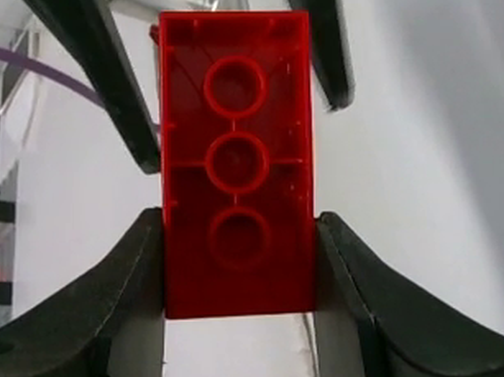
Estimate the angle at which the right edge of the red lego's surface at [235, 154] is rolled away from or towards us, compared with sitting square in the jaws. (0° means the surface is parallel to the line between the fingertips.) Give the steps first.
Normal (right, down, forward): (0.09, 0.04, -1.00)
Line between the fingertips: (1.00, -0.01, 0.00)
Result: away by 5 deg
